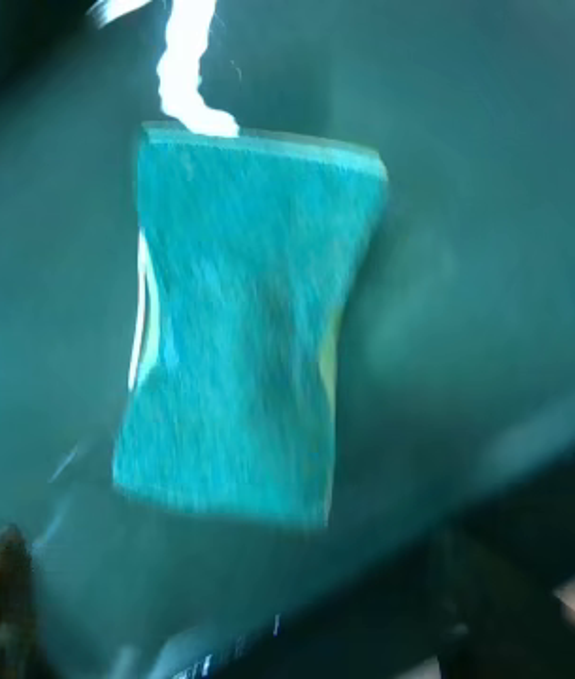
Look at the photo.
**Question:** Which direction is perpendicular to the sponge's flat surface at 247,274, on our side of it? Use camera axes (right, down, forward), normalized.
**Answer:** [0.05, 0.32, -0.95]

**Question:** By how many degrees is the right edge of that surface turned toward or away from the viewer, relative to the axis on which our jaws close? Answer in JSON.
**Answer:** {"direction": "toward", "degrees": 2}

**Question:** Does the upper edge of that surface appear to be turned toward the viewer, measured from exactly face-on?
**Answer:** yes

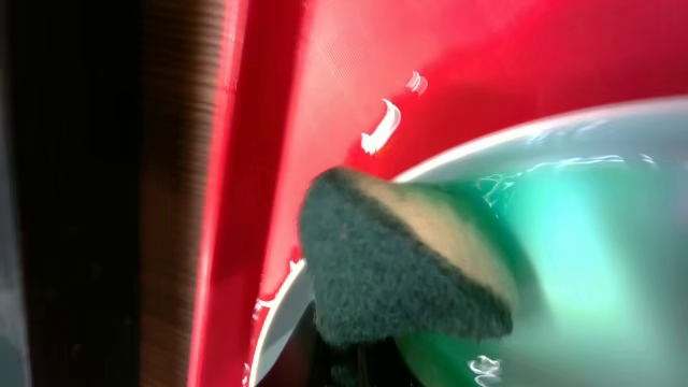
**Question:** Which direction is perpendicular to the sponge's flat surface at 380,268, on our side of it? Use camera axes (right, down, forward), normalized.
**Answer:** [-0.31, 0.05, -0.95]

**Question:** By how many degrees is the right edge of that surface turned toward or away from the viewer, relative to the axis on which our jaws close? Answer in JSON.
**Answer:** {"direction": "toward", "degrees": 18}

